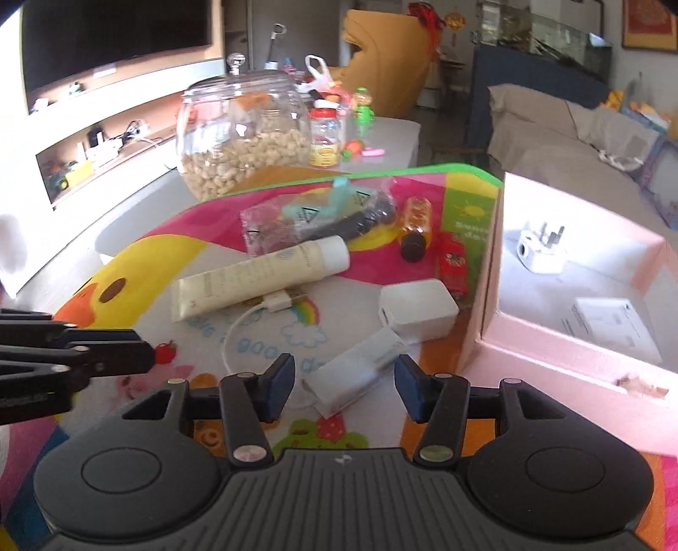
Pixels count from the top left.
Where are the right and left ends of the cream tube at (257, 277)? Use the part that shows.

(348, 251) and (167, 306)

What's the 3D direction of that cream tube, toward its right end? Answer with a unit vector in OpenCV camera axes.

(0.94, -0.28, 0.20)

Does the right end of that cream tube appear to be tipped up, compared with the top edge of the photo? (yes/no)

yes

